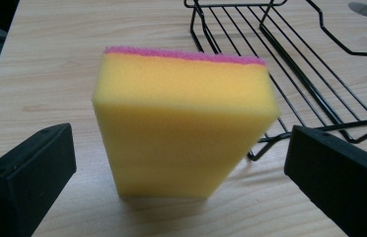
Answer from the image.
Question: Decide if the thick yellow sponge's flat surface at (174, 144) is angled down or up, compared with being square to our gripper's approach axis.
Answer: Down

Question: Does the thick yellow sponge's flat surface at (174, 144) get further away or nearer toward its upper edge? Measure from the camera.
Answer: Nearer

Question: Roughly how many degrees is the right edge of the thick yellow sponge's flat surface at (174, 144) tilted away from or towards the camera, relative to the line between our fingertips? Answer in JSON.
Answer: {"direction": "towards", "degrees": 1}

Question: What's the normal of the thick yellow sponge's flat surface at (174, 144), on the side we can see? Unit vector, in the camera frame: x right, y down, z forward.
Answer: (0.06, 0.80, -0.59)

